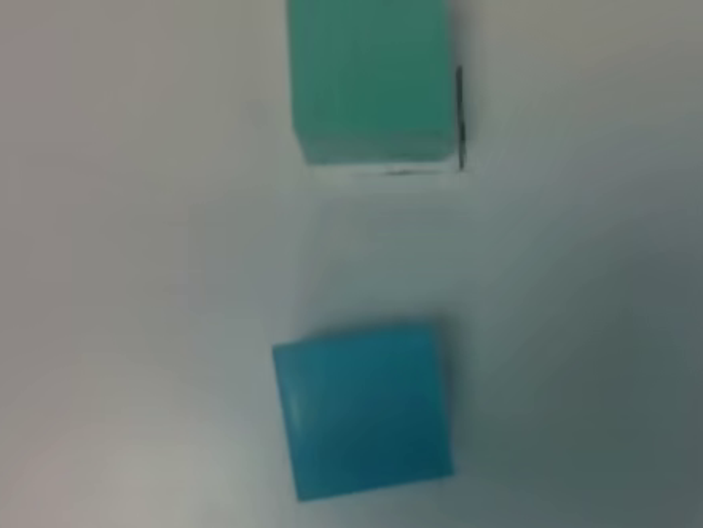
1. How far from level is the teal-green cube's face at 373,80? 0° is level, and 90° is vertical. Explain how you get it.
Normal (right, down, forward): [-0.03, -0.16, -0.99]
Up: [-0.01, -0.16, -0.99]
Result: 1 degree
